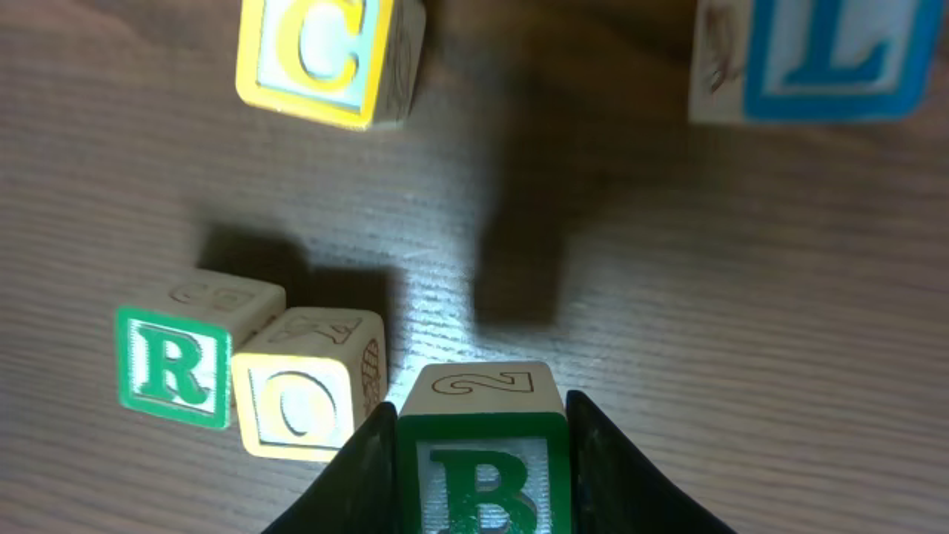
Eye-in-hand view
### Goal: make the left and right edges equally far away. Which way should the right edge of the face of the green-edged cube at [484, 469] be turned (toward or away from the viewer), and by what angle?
turn it 1 deg toward the viewer

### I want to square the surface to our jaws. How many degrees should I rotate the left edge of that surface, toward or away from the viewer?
0 deg

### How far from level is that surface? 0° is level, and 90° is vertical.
14 deg

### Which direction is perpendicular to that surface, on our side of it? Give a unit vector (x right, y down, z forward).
(0.00, 0.05, -1.00)

